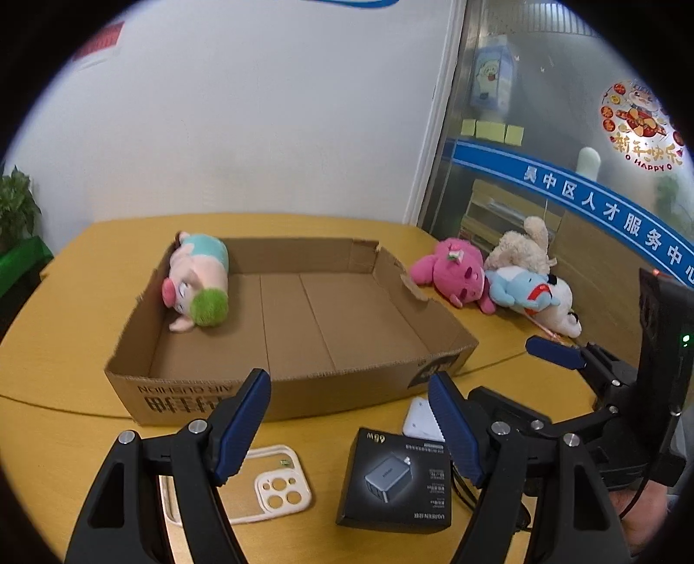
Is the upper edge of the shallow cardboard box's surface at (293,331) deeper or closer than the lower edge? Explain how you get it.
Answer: Normal (right, down, forward): x=0.20, y=-0.85, z=-0.48
Result: deeper
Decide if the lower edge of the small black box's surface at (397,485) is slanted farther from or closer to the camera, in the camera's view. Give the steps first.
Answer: Normal (right, down, forward): x=0.19, y=-0.86, z=-0.47
Result: closer
